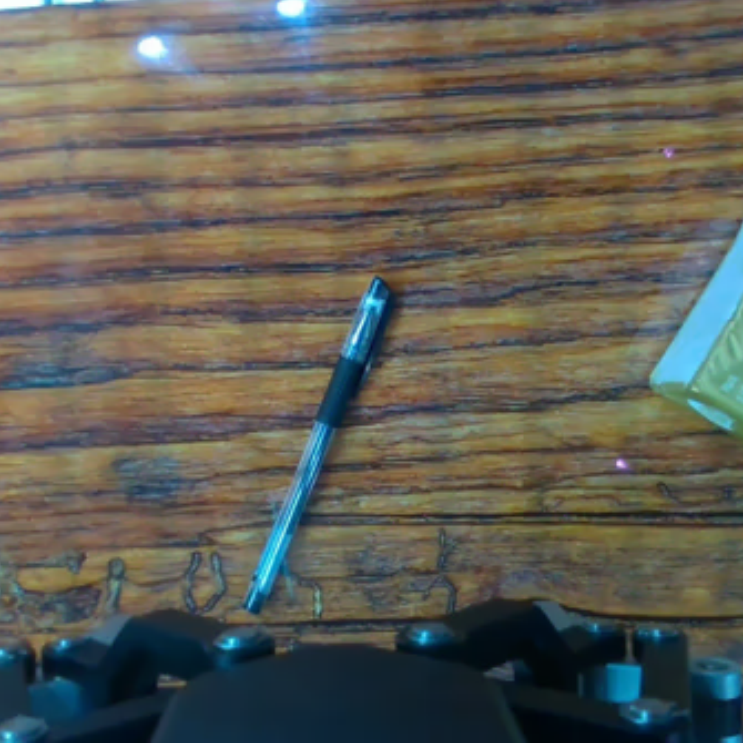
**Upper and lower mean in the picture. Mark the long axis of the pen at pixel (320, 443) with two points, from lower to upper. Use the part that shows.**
(249, 611) and (387, 281)

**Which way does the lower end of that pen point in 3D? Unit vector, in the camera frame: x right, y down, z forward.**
[-0.38, 0.92, 0.07]

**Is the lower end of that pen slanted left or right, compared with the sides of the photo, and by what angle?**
23 deg left

